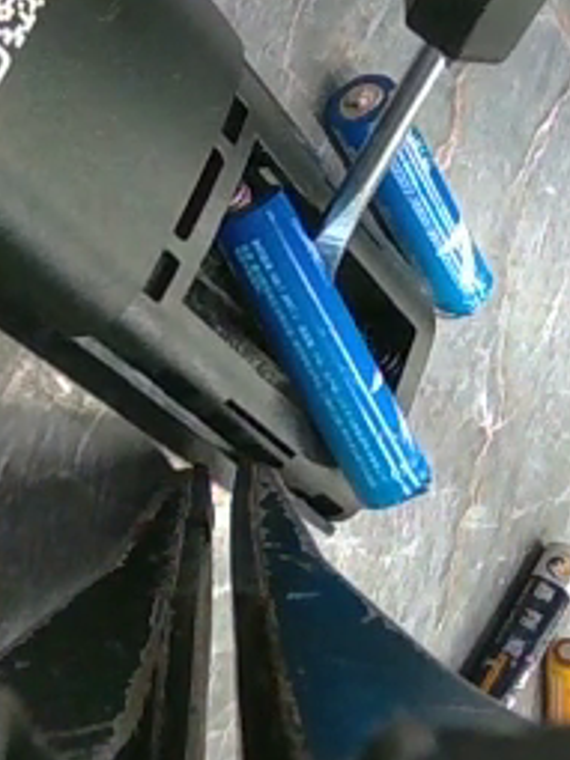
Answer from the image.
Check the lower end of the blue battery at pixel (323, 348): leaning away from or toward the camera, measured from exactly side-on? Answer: away
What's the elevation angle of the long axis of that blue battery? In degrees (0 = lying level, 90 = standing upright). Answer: 10°
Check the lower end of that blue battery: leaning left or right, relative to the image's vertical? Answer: right
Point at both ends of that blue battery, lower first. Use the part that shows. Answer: (399, 503) and (247, 194)
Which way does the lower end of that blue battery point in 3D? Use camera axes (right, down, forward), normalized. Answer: [0.41, 0.78, 0.47]
